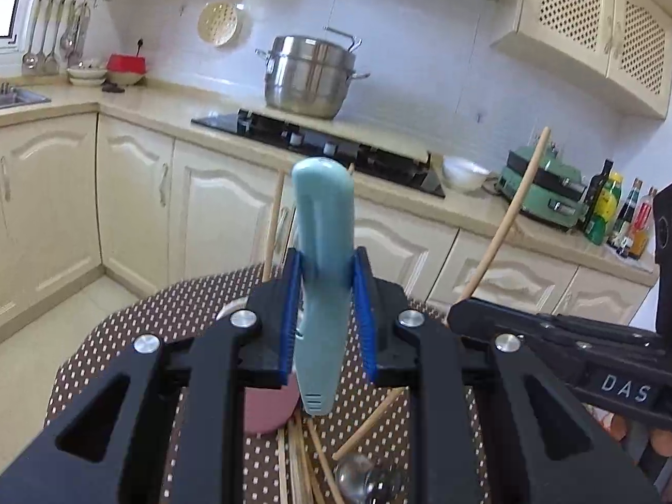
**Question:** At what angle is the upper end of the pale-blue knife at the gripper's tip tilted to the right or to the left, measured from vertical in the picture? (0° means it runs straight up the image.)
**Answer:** 3 degrees to the right

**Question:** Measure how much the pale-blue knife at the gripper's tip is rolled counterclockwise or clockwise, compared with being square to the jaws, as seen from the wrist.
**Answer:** 1 degree clockwise

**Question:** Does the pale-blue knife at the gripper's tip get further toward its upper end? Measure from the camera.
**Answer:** no

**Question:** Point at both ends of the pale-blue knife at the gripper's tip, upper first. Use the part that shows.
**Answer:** <330, 157> and <317, 416>

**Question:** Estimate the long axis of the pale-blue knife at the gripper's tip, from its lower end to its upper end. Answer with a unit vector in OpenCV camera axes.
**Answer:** x=0.05, y=-0.86, z=-0.51

